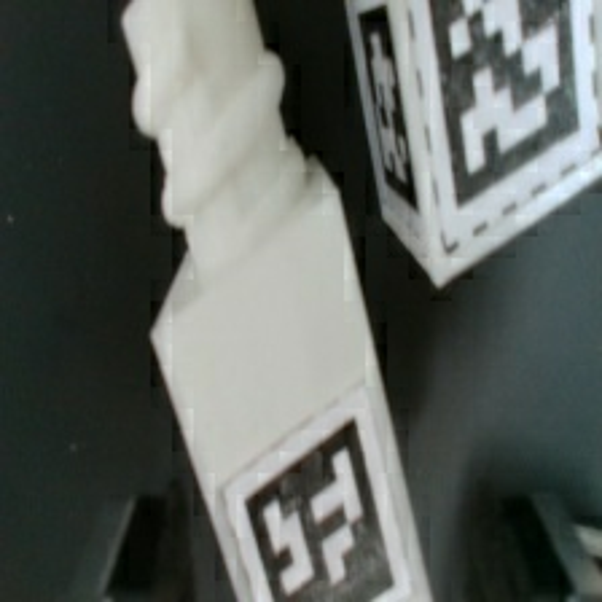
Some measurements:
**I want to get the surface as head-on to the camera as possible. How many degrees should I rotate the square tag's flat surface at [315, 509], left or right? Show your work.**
Normal (right, down, forward): [0.08, 0.27, -0.96]
Result: turn it 7° left

